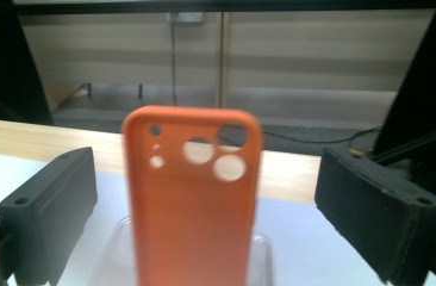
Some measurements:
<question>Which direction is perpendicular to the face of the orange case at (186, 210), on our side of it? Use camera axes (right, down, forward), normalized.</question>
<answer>(-0.08, 0.33, -0.94)</answer>
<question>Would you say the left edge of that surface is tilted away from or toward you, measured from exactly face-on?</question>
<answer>away from me</answer>
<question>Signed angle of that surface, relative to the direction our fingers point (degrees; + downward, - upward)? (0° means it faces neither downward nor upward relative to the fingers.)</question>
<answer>2</answer>
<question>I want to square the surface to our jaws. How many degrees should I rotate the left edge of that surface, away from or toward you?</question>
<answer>turn it 12 degrees toward me</answer>
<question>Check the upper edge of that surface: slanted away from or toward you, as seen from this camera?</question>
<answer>toward me</answer>
